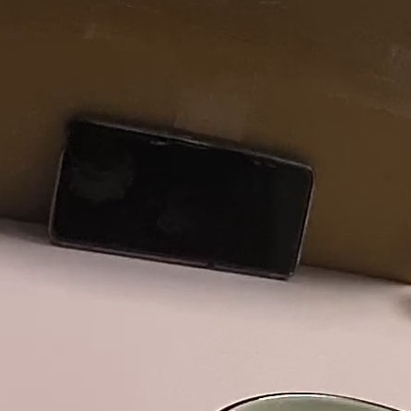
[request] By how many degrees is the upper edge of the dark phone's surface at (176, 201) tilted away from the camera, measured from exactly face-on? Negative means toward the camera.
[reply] -5
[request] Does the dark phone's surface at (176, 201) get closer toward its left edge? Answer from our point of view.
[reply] Yes.
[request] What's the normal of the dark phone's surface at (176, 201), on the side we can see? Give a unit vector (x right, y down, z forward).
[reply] [0.29, 0.09, -0.95]
